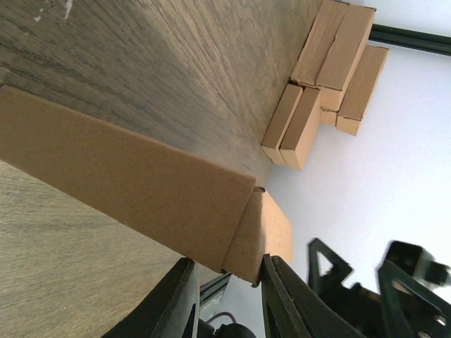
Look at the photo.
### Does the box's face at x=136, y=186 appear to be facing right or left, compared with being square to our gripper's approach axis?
left

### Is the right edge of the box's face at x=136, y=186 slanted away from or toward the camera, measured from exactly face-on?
toward the camera

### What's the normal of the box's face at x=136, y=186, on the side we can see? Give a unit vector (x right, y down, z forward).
(-0.25, -0.25, -0.93)

